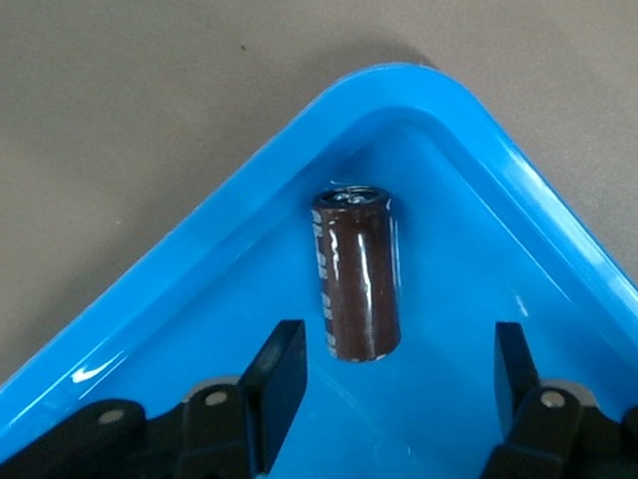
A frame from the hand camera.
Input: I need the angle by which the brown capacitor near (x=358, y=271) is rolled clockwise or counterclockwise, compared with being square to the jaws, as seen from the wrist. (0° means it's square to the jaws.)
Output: 4° counterclockwise.
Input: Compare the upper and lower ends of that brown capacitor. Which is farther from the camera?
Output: The lower end.
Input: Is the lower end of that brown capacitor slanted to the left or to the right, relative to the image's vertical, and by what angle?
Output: 8° to the right.
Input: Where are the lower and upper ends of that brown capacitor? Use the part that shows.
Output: (x=370, y=361) and (x=346, y=185)
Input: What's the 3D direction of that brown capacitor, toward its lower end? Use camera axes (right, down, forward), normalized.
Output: (0.15, 0.93, 0.32)
